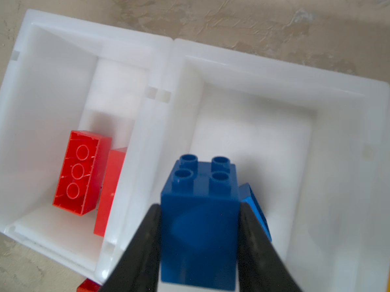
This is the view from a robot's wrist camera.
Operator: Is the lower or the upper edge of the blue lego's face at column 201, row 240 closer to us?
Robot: upper
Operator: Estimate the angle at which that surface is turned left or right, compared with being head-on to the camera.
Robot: left by 4 degrees
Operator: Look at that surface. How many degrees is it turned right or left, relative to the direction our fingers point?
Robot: left by 5 degrees
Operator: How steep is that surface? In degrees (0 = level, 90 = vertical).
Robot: 11 degrees
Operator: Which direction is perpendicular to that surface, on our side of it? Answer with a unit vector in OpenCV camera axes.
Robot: x=-0.08, y=0.19, z=-0.98
